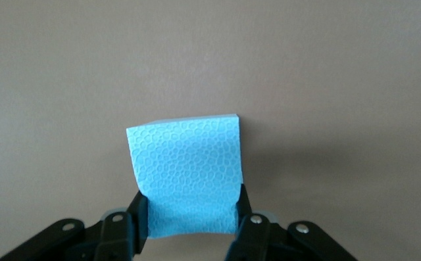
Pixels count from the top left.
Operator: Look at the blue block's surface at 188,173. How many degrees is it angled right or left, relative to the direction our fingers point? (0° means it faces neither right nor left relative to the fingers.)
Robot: Left by 3°.
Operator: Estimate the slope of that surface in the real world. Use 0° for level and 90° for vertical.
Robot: 7°.
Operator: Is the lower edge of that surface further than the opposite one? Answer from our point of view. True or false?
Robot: True.
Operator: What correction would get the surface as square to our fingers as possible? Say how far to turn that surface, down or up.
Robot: Turn it down by 2°.
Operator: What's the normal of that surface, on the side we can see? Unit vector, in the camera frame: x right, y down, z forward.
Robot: x=-0.06, y=0.17, z=-0.98
